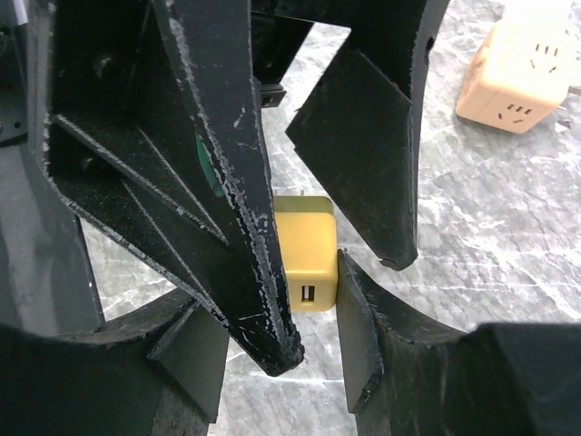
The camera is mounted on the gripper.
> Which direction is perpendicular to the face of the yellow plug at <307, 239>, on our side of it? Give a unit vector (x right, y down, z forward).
x=0.02, y=-0.61, z=-0.80
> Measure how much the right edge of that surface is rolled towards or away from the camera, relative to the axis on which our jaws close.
away by 3 degrees
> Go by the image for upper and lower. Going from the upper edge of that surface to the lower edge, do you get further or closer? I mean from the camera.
closer
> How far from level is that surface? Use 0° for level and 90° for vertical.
29 degrees
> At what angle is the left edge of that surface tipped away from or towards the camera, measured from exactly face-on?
towards by 4 degrees
